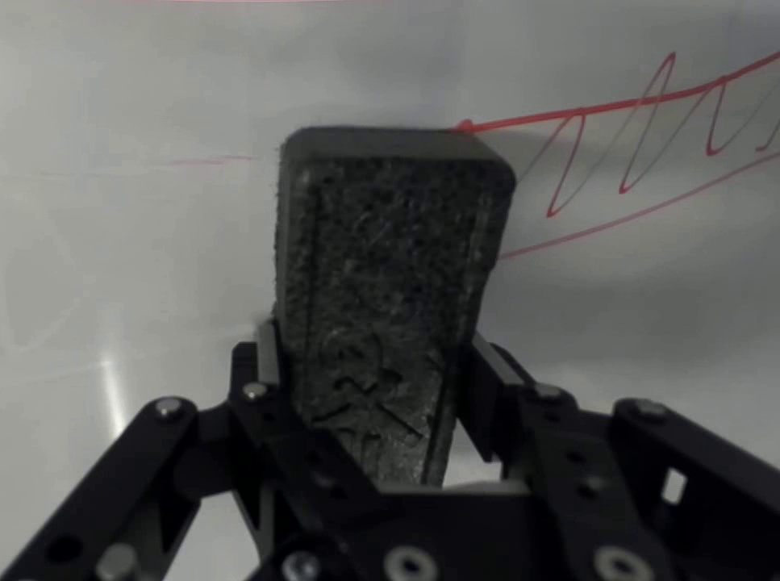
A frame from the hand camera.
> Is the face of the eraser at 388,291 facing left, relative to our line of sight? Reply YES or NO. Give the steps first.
Normal (right, down, forward): (0.27, 0.36, -0.89)
Result: NO
